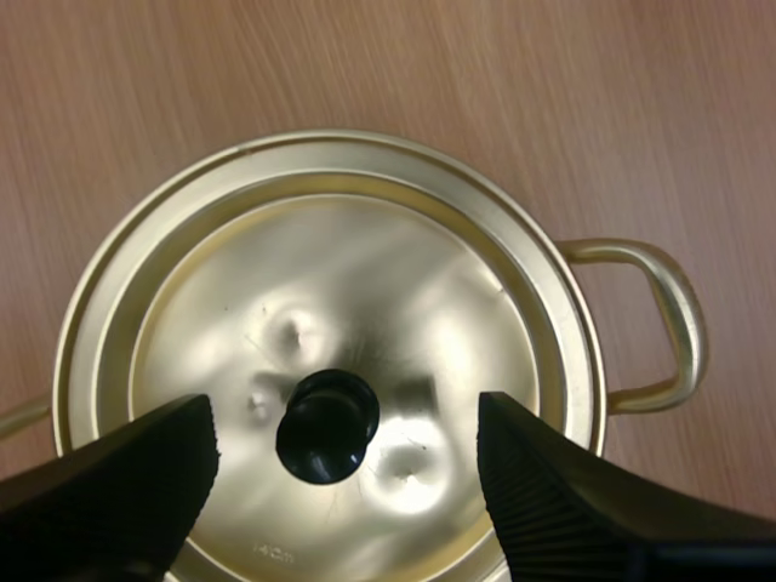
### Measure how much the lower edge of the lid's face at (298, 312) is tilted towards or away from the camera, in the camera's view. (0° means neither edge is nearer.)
Away from the camera by 4°

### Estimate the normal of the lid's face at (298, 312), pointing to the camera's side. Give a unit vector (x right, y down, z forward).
x=-0.06, y=0.02, z=-1.00

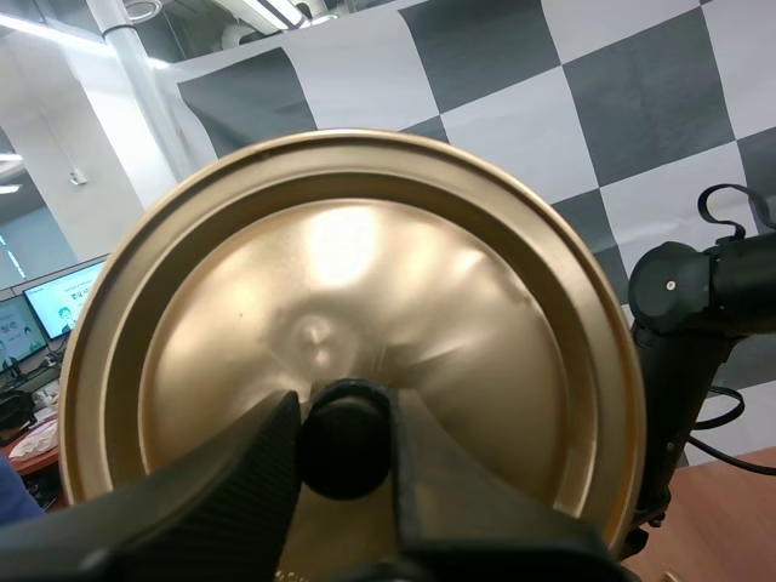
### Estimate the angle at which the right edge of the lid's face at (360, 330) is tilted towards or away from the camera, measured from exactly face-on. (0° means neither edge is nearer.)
Towards the camera by 5°

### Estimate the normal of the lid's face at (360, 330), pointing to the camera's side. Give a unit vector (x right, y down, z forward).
x=-0.03, y=-0.10, z=-0.99

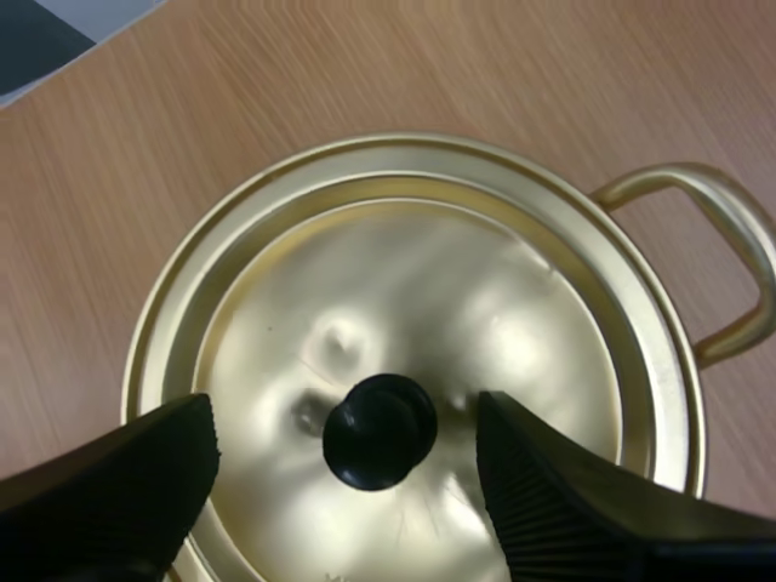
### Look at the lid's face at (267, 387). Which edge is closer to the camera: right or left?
The right edge

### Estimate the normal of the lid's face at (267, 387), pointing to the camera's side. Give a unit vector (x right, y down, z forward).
x=-0.19, y=-0.05, z=-0.98

